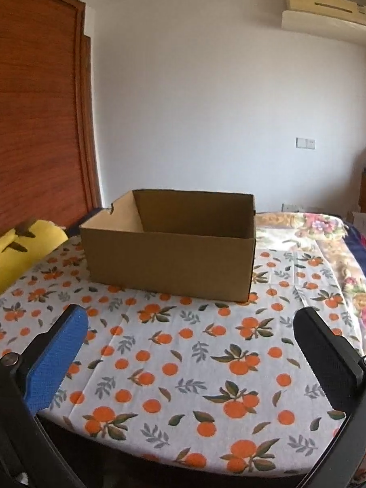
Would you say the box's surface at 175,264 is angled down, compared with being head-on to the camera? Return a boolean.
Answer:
True
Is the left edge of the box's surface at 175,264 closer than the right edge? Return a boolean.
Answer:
False
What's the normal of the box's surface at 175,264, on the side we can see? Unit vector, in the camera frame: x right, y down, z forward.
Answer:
x=-0.23, y=0.50, z=-0.84
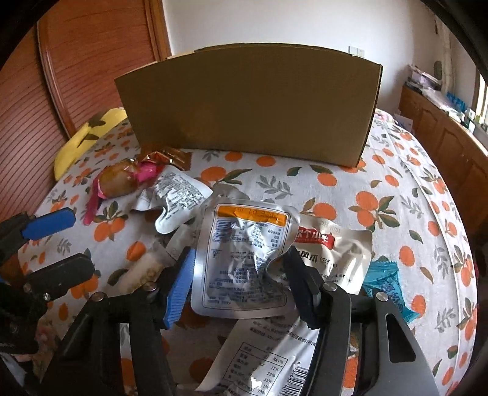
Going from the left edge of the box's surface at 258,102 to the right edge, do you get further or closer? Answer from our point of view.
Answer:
Closer
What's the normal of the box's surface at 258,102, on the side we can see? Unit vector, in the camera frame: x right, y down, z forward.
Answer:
x=-0.26, y=0.76, z=-0.60
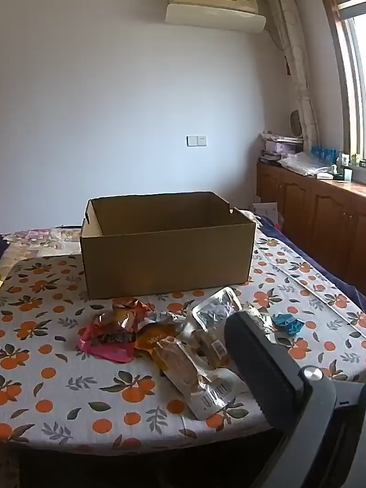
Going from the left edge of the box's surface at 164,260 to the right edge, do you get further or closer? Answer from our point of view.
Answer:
Further
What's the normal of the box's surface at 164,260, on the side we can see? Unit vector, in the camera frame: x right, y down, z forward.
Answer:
x=0.25, y=0.44, z=-0.86
